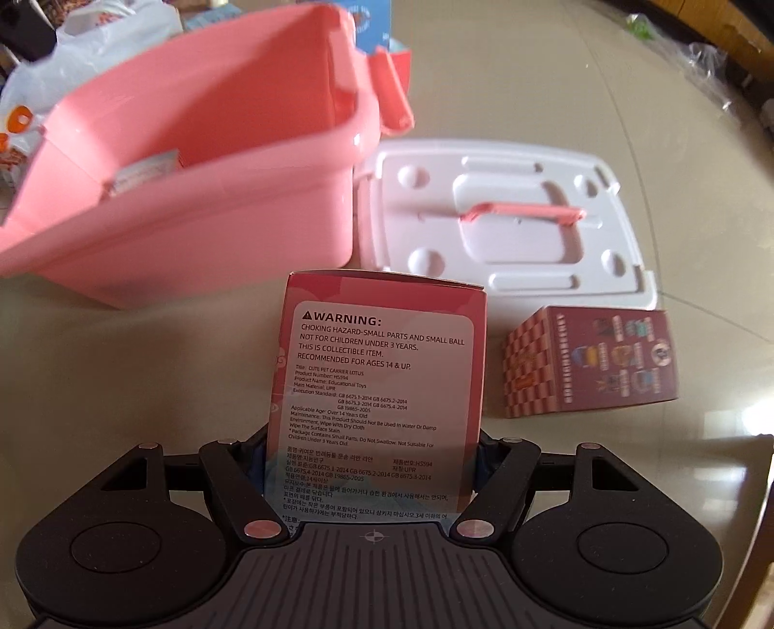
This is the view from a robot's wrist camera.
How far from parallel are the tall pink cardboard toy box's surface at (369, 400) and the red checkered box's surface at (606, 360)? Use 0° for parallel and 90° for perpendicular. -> 8 deg
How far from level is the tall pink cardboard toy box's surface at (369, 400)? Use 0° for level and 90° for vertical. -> 8 deg
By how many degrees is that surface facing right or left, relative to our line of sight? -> 0 deg
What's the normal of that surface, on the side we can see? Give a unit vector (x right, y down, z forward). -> x=0.05, y=-0.18, z=-0.98
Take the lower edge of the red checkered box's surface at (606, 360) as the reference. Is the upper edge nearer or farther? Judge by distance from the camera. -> Farther
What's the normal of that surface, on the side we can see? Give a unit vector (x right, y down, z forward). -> x=0.02, y=-0.31, z=-0.95
